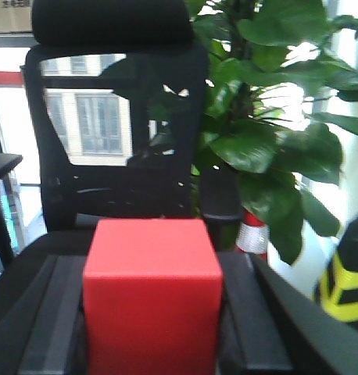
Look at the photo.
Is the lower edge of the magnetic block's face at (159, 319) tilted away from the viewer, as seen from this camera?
yes
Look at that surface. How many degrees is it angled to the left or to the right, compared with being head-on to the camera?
4 degrees to the right
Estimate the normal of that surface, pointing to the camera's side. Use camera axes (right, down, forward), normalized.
(0.11, 0.39, -0.91)
